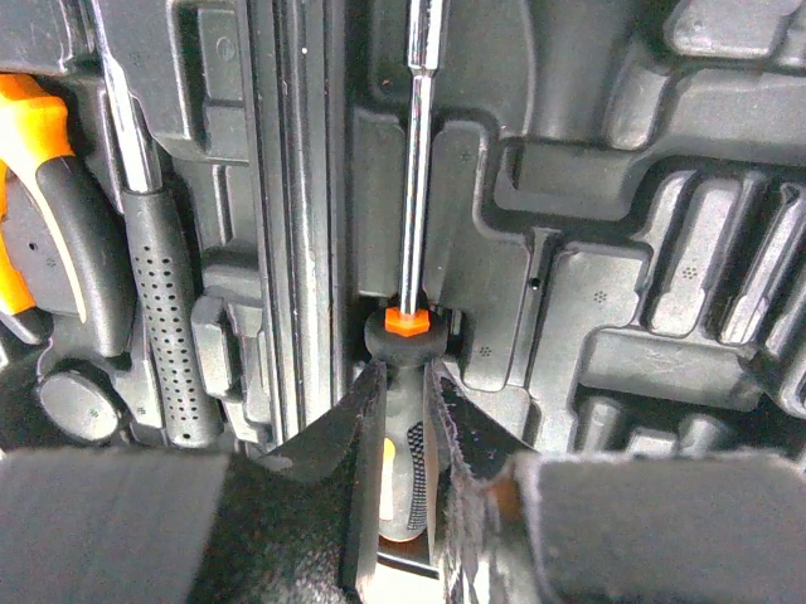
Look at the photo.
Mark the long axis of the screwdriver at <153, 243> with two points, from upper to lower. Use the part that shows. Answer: <104, 1> and <196, 449>
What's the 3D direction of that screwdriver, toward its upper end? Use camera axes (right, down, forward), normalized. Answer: [0.07, -0.87, -0.50]
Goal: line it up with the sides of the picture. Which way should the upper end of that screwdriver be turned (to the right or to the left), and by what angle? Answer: Turn it to the right by 12°
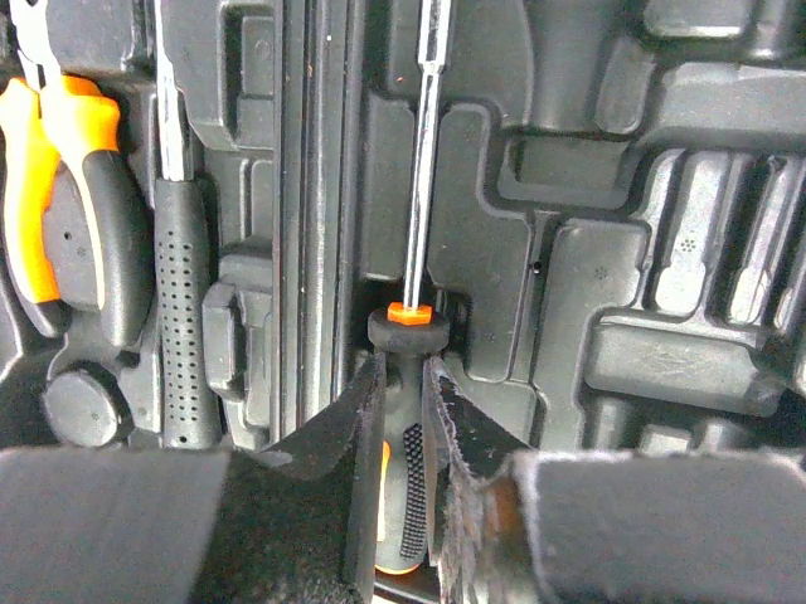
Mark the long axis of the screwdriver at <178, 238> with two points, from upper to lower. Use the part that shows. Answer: <167, 1> and <189, 450>
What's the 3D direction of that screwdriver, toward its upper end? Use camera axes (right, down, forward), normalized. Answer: [0.10, -0.94, -0.32]
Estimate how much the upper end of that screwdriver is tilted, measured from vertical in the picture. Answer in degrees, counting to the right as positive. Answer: -3
